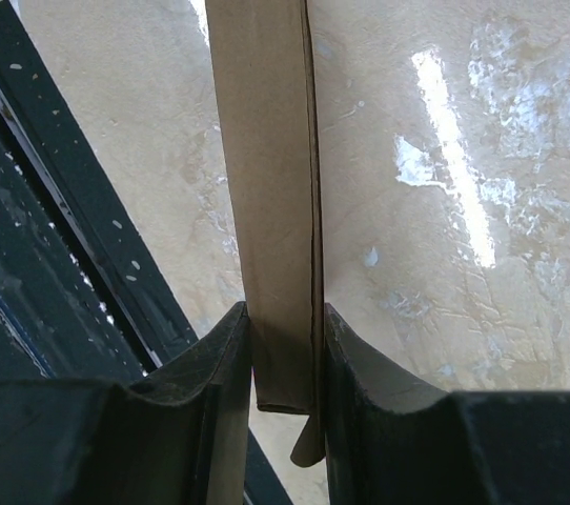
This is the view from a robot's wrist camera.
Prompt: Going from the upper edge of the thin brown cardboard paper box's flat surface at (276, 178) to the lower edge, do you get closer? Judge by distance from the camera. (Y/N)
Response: N

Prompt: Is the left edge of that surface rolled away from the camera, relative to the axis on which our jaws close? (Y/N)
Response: Y

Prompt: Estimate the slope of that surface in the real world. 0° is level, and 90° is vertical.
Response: 3 degrees.

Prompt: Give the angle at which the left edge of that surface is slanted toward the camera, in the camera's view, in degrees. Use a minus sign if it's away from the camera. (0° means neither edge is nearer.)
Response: -11

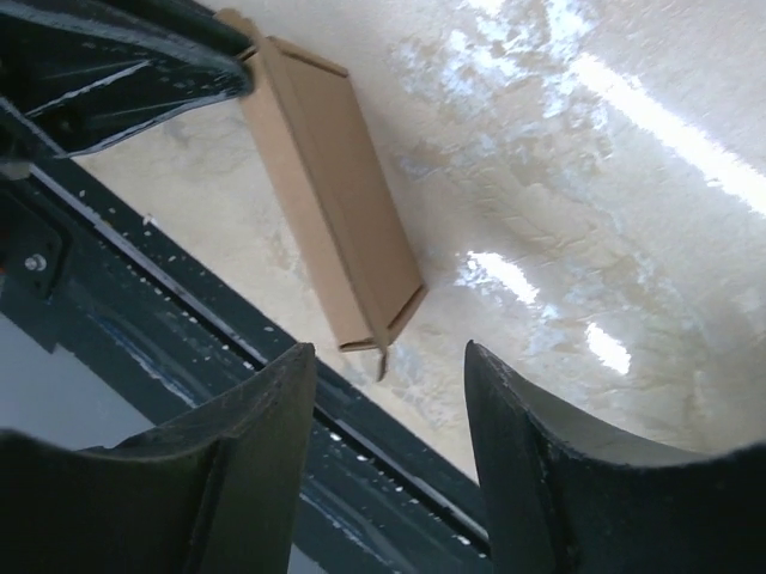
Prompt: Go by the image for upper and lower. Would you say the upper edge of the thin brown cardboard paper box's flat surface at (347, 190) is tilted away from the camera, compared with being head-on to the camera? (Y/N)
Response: Y

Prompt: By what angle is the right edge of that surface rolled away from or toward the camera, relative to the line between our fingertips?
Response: Away from the camera by 61 degrees.

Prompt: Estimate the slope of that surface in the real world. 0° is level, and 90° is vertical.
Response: 89 degrees.

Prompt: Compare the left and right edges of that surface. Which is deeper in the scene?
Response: The right edge.

